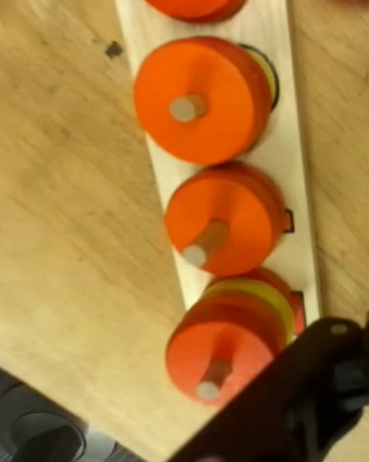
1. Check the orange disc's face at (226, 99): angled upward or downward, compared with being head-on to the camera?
Downward
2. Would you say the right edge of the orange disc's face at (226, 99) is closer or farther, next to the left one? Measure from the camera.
Closer
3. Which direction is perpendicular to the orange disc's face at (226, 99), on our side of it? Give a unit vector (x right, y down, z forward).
[-0.33, 0.40, -0.86]
